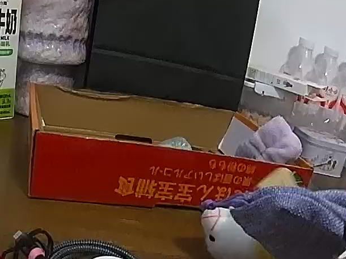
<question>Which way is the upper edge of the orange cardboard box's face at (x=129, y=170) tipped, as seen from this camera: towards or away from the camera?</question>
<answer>towards the camera</answer>
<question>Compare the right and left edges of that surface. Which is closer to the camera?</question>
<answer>the left edge</answer>
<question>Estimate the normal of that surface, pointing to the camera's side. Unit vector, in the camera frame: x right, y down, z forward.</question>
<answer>x=0.29, y=0.36, z=-0.88</answer>
